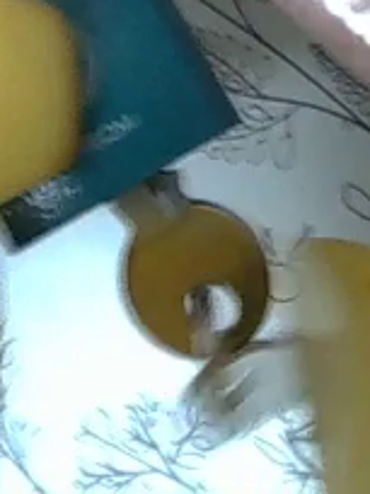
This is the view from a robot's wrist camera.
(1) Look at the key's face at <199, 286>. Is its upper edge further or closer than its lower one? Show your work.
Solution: Normal (right, down, forward): x=-0.05, y=0.45, z=-0.89
Result: closer
